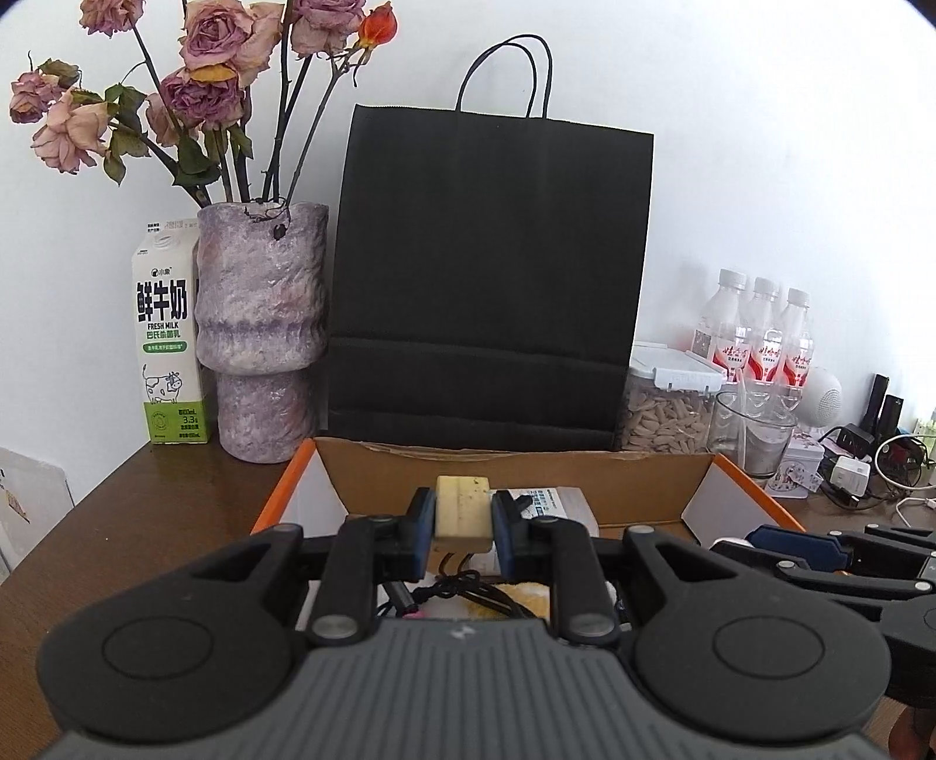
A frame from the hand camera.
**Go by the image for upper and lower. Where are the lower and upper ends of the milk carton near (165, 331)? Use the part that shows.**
(180, 447) and (165, 215)

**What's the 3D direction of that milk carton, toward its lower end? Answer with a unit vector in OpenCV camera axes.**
(-0.07, 0.96, 0.27)

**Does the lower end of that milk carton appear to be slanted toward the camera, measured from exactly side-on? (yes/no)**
no

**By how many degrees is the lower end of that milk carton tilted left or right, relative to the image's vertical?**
right by 4°

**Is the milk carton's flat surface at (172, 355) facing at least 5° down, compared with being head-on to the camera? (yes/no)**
yes

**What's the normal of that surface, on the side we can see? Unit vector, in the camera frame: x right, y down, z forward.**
(0.29, 0.29, -0.91)

